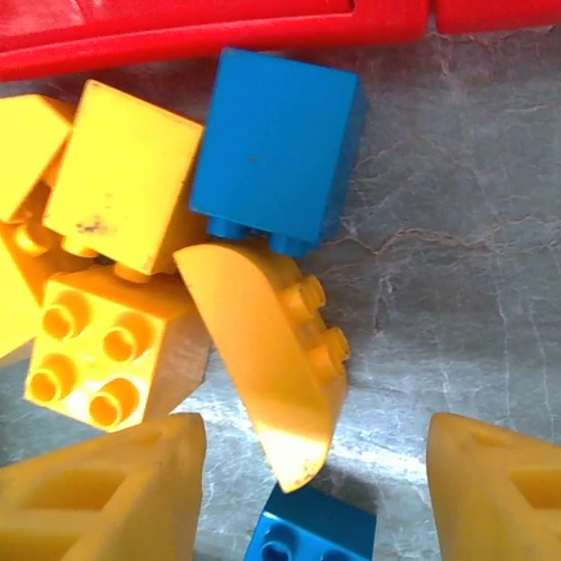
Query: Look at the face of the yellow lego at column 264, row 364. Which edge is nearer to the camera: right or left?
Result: The right edge
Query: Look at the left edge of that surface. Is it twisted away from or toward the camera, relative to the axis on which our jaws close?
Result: Away from the camera
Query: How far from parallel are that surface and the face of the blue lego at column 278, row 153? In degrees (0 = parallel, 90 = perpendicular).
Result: 2 degrees
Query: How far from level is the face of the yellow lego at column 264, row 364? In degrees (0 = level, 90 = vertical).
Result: 1 degree
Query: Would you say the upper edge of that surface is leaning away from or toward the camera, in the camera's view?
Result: Toward the camera
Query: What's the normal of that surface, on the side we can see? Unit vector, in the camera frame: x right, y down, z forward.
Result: (-0.23, 0.13, -0.96)
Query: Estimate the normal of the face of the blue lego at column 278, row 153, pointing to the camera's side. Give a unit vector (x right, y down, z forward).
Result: (-0.26, 0.15, -0.95)
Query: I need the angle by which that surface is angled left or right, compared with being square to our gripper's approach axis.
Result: Left by 12 degrees
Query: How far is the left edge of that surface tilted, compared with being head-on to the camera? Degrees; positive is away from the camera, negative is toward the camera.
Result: 15
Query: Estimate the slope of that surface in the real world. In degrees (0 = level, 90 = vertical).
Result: 1 degree
